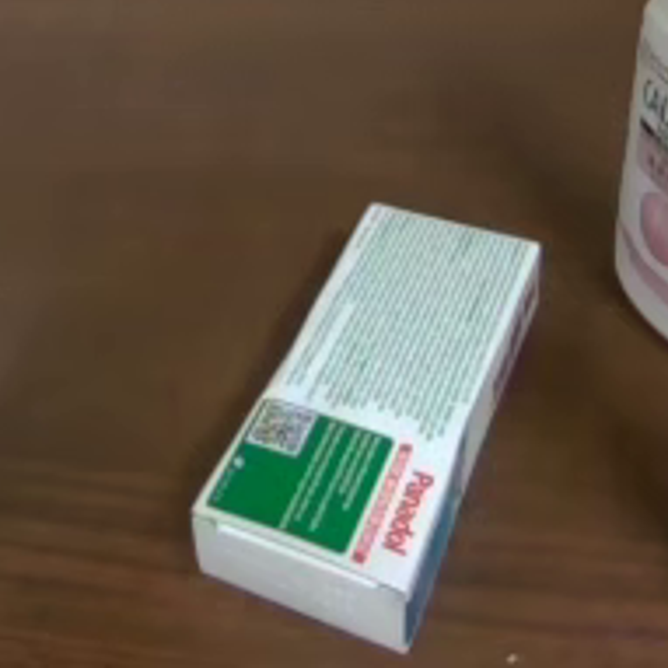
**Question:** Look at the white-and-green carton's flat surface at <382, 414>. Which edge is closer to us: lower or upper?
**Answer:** The lower edge.

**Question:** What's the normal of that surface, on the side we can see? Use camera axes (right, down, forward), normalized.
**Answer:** (-0.01, -0.71, -0.71)

